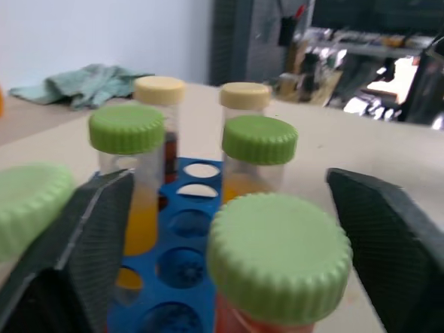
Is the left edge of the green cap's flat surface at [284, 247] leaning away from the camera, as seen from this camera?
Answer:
No
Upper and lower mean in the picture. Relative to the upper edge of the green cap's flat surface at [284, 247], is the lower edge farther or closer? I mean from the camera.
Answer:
Closer
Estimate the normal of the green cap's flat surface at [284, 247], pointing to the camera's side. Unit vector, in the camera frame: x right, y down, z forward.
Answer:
[0.08, -0.86, -0.50]
